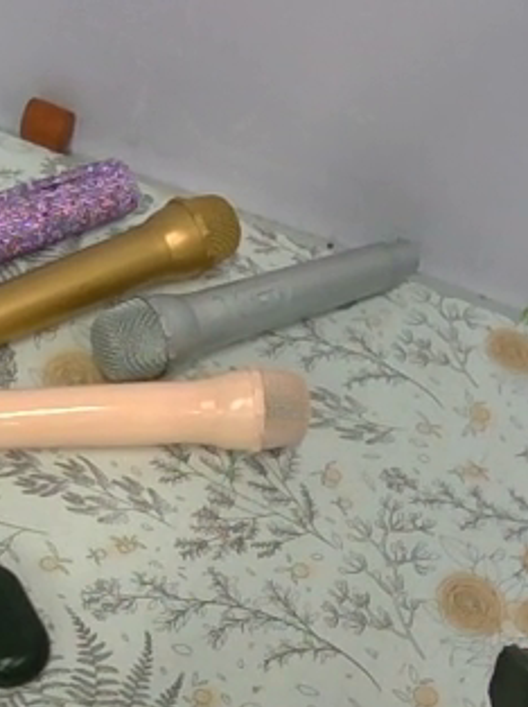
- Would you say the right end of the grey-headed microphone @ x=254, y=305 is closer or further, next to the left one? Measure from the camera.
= further
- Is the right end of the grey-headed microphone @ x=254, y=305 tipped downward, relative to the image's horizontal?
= nope
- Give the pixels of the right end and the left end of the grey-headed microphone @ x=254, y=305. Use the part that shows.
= x=419, y=255 and x=93, y=354
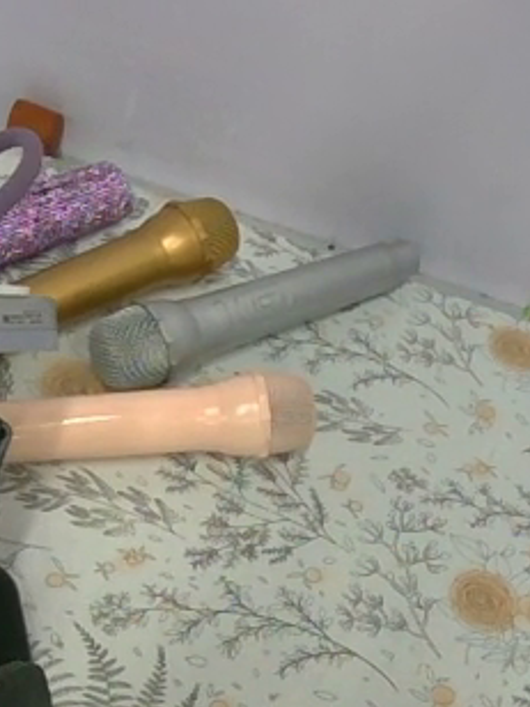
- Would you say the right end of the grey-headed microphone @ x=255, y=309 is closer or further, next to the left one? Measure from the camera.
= further
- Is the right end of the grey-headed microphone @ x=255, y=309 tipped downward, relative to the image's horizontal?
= nope
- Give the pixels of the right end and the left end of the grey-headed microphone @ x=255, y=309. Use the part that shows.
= x=419, y=255 and x=92, y=363
